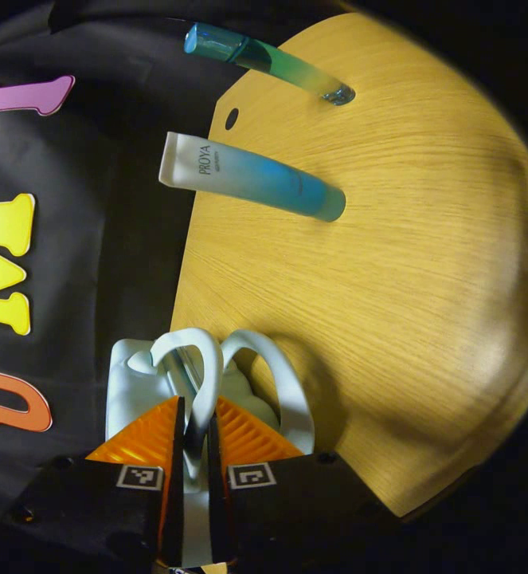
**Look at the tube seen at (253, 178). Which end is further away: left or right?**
The right end.

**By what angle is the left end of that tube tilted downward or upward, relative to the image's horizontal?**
Upward by 16 degrees.

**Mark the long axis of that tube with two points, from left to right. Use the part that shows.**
(160, 157) and (342, 210)

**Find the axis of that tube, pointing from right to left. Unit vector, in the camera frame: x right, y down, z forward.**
x=-0.83, y=-0.09, z=-0.56

